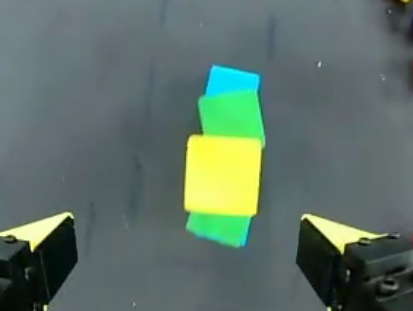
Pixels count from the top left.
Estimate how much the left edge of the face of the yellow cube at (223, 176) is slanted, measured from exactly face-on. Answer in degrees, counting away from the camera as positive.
6
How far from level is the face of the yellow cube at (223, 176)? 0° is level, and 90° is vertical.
0 deg
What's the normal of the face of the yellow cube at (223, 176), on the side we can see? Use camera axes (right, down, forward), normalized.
x=-0.15, y=0.05, z=-0.99
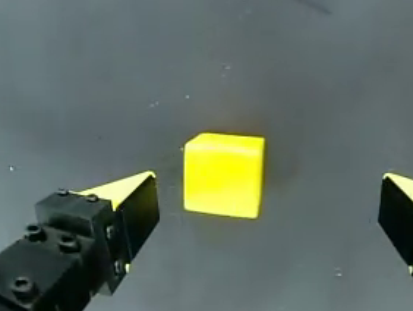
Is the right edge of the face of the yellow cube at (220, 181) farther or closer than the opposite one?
closer
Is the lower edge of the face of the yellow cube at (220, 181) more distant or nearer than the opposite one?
more distant
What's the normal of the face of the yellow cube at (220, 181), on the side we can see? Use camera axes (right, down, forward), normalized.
x=-0.19, y=0.21, z=-0.96
